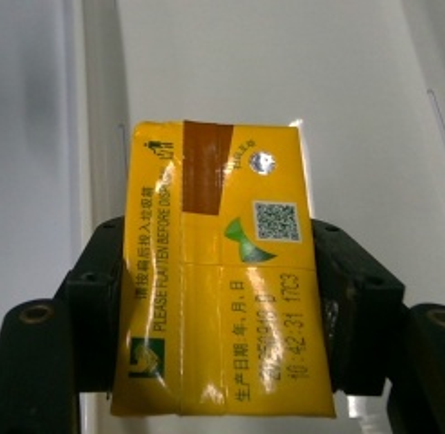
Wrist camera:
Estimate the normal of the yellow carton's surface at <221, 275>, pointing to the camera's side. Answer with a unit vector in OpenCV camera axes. (0.14, -0.35, -0.92)
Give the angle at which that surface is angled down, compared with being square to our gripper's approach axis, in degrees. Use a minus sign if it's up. -39
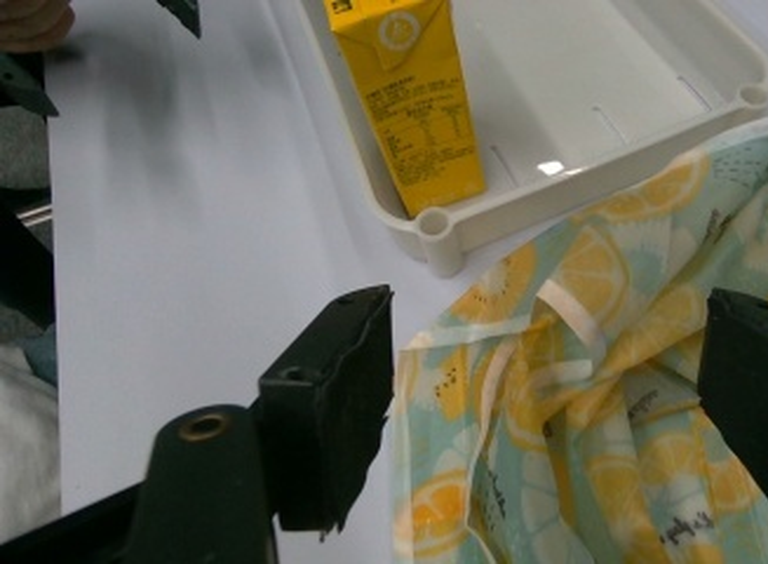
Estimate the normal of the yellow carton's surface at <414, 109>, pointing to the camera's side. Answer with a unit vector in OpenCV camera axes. (0.24, 0.80, -0.55)
